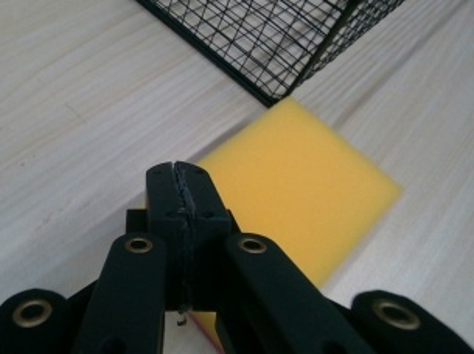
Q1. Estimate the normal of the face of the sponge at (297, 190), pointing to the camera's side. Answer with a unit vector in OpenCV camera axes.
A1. (0.32, -0.44, -0.84)

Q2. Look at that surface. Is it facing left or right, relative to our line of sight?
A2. Right.

